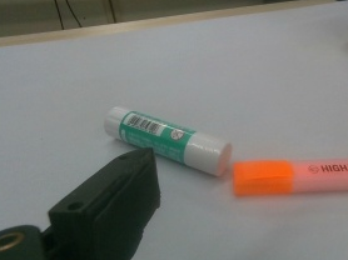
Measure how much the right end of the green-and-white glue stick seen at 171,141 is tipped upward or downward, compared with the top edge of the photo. Downward by 20°
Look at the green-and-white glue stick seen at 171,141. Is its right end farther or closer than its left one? Closer
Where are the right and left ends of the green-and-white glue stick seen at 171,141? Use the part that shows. 230,162 and 105,118
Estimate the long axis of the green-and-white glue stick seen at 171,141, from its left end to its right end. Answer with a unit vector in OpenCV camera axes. x=0.83, y=0.29, z=-0.47
